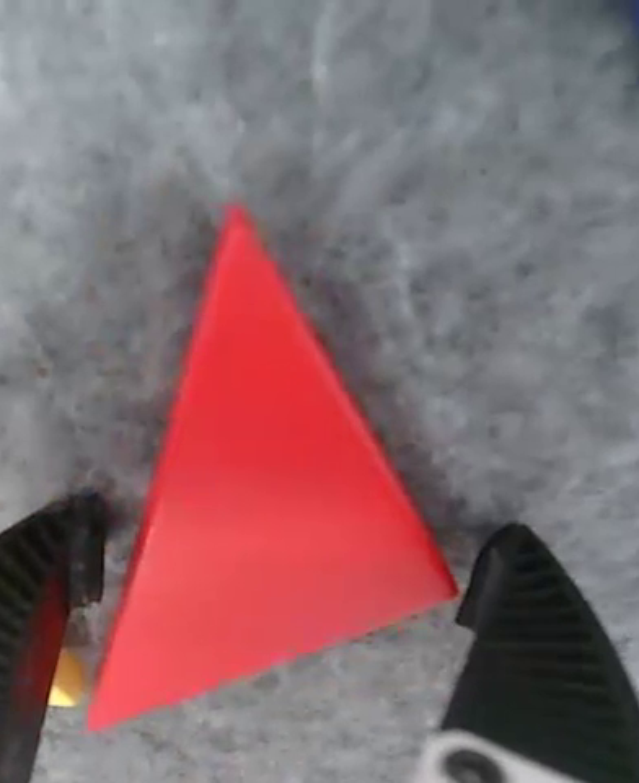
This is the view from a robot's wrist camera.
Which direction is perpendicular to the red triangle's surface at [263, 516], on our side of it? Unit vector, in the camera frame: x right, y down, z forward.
x=0.17, y=0.46, z=-0.87

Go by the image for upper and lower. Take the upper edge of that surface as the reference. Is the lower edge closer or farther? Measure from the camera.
farther

